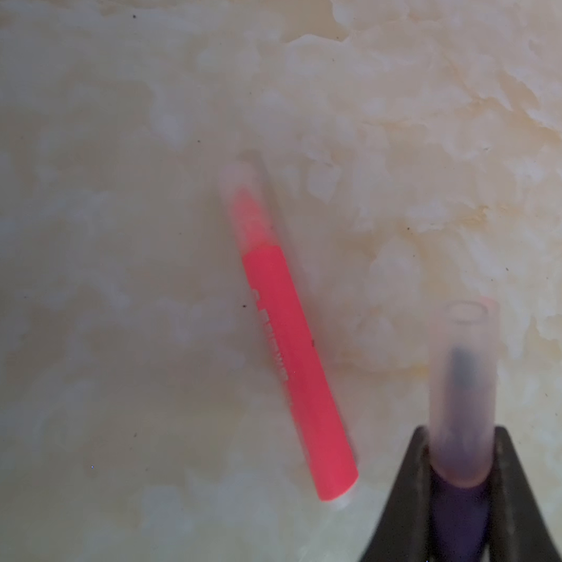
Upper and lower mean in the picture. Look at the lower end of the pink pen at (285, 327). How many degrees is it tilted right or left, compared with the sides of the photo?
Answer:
18 degrees right
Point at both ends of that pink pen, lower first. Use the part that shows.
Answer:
(339, 498) and (232, 162)
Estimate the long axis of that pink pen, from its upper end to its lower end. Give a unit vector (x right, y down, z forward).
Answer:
x=0.30, y=0.93, z=-0.19
